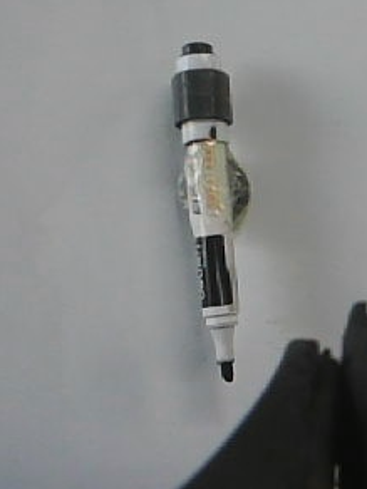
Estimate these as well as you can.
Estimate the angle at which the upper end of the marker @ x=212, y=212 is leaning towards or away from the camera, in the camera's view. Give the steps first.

Ends: upper x=198, y=42; lower x=225, y=381
Axis, lower to upper (right, down, forward): (-0.08, -0.99, 0.06)
Result: Away by 6 degrees.

